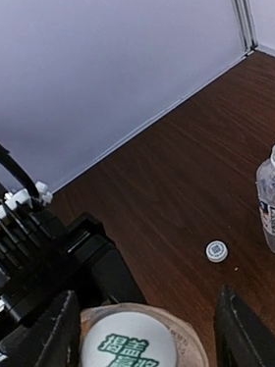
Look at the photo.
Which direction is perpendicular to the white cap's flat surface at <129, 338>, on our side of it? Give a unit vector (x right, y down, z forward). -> x=0.05, y=-0.56, z=-0.82
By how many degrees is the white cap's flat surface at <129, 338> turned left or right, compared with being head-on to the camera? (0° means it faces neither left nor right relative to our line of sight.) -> 1 degree right.
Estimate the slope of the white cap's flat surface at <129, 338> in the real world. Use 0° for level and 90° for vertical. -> 23 degrees.
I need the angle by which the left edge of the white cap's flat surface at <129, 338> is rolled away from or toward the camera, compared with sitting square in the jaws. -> 5 degrees toward.
